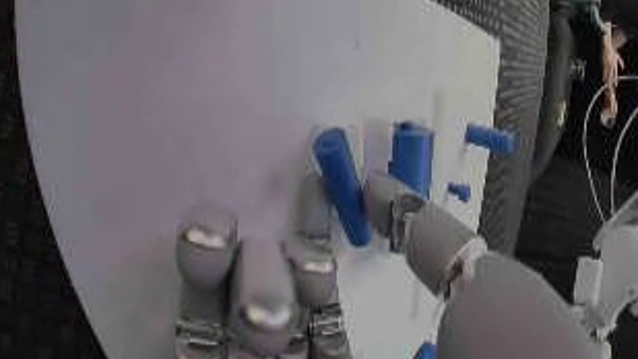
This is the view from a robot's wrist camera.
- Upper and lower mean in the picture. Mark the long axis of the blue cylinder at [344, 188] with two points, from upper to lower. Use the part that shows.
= [324, 131] and [363, 246]
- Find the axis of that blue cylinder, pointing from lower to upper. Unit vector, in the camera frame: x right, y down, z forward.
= x=-0.37, y=-0.76, z=-0.54
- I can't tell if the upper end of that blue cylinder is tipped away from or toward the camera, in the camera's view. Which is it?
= Toward the camera.
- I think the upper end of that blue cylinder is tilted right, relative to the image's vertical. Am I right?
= Nope.
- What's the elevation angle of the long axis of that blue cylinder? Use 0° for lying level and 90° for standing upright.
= 2°.
